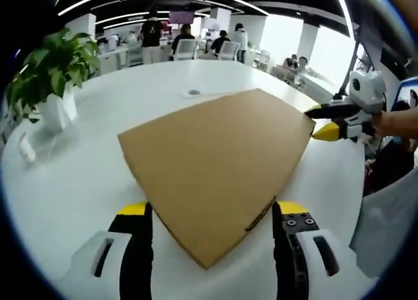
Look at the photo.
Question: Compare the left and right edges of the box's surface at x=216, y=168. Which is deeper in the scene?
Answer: Right

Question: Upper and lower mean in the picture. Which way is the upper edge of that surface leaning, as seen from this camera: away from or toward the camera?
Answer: Away

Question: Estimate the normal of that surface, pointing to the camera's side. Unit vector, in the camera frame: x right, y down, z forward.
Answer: (0.12, -0.65, -0.75)

